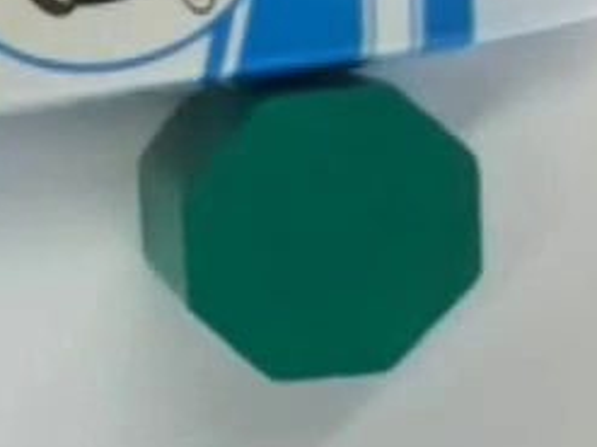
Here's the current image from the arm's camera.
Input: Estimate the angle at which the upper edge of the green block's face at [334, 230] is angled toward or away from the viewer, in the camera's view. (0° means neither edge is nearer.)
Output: toward the viewer by 7°
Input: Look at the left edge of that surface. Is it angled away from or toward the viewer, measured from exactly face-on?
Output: toward the viewer
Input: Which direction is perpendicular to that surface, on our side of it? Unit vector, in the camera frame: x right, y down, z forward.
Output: (0.19, 0.11, -0.98)
